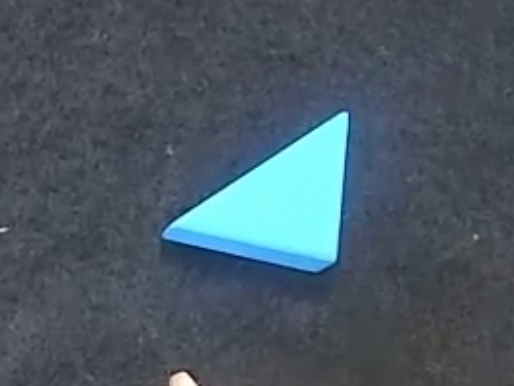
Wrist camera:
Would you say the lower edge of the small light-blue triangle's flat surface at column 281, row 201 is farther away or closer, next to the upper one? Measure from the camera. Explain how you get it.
Normal (right, down, forward): x=0.36, y=-0.31, z=-0.88
Result: closer
